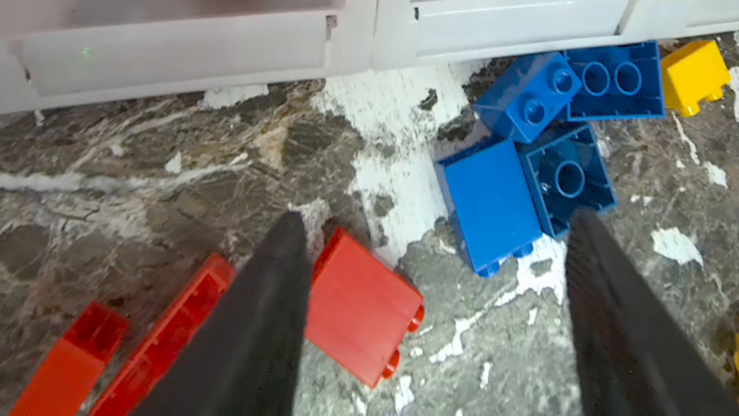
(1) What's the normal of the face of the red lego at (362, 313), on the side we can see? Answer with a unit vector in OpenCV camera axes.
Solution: (0.16, 0.19, -0.97)
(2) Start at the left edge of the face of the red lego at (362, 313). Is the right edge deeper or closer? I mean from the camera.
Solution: Deeper.
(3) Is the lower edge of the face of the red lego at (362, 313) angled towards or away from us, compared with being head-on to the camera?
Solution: Away from us.
